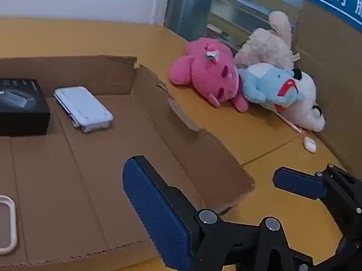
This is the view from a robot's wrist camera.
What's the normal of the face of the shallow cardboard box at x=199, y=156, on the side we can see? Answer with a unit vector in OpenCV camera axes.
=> (-0.70, 0.04, -0.72)
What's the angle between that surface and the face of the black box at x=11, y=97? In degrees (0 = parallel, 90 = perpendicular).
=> 89°
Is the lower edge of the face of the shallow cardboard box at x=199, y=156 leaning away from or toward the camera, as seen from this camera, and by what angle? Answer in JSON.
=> {"direction": "away", "degrees": 6}
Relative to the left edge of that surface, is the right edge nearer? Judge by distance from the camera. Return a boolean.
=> true
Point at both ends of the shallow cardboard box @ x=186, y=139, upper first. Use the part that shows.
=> x=133, y=75 and x=233, y=206
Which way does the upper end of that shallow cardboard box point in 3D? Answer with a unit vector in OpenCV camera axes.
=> (-0.55, -0.66, 0.50)
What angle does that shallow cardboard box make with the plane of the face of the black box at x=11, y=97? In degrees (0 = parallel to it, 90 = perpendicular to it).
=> 1°
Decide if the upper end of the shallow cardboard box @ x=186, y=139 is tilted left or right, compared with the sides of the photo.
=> left
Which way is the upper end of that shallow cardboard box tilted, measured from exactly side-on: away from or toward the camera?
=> away
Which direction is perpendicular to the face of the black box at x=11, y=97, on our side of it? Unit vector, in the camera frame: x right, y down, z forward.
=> (0.43, -0.76, -0.49)
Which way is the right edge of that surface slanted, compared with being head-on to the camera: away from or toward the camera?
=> away
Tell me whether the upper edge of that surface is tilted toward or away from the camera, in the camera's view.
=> away
